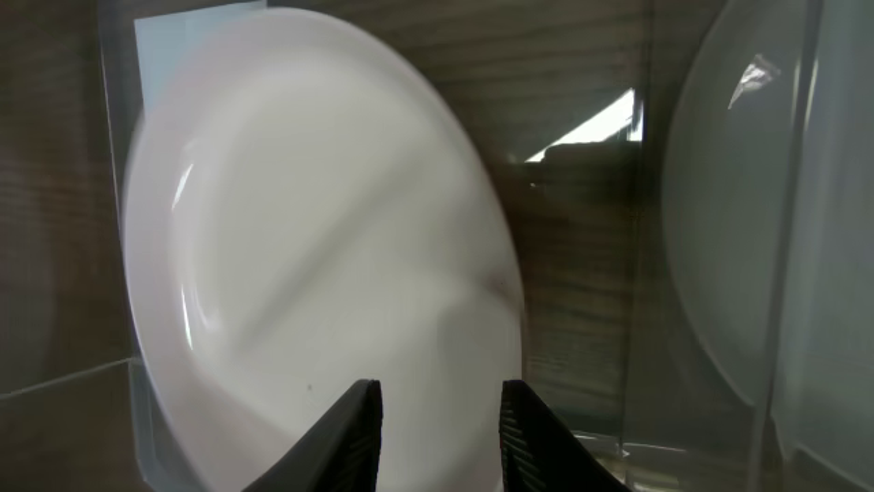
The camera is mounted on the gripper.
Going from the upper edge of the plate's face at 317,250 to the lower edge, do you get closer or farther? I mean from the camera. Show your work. Normal (right, down, forward): x=-0.27, y=0.12, z=-0.95
Result: farther
